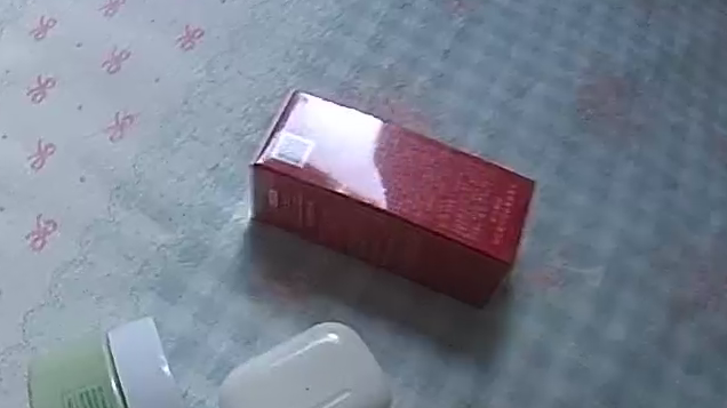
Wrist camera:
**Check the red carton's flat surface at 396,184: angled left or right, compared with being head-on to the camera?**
Right

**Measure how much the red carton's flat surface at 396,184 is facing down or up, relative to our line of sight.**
Up by 31°

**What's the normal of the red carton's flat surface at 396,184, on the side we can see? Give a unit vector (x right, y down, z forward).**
[0.13, -0.49, -0.86]

